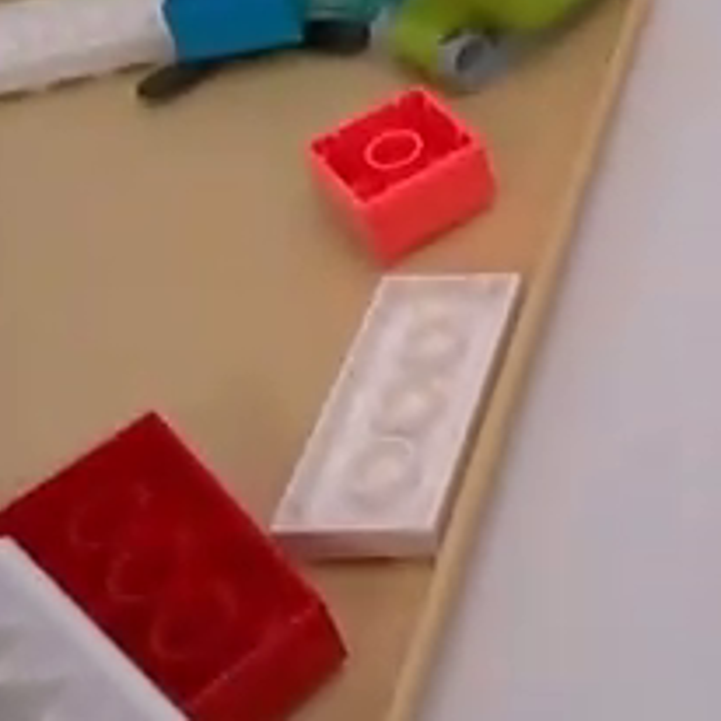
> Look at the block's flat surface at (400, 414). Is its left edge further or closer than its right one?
Further
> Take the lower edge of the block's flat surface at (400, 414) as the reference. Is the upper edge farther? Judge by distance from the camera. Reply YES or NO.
YES
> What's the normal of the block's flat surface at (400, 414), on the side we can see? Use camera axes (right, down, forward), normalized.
x=-0.23, y=-0.62, z=-0.75
